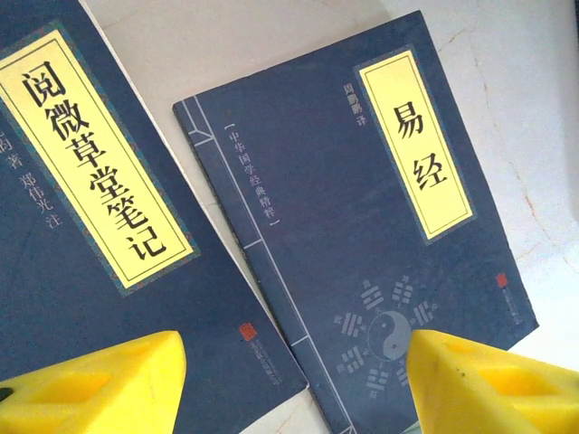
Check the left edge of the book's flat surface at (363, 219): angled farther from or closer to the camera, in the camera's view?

closer to the camera

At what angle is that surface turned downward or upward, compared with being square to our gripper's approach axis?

upward by 27°

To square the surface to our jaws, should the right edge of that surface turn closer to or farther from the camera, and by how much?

turn it closer to the camera by 16°

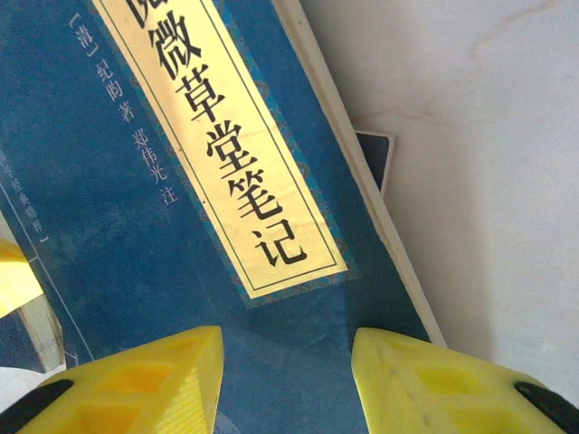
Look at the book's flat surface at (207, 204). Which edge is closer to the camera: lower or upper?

the upper edge

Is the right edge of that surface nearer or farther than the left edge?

nearer

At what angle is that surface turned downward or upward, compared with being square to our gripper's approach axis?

upward by 9°

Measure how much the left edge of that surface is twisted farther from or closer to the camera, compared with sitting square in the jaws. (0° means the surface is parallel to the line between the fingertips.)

farther from the camera by 23°

